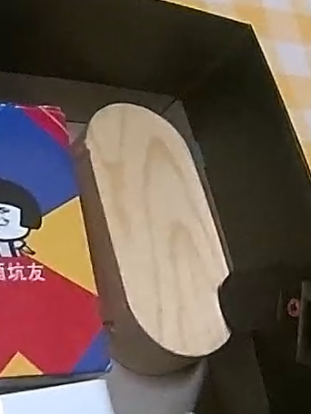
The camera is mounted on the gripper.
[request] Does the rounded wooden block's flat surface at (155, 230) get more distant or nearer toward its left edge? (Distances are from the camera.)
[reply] nearer
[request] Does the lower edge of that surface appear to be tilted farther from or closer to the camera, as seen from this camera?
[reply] closer to the camera
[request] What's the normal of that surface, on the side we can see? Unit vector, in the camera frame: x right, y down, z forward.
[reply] (0.53, -0.44, -0.72)
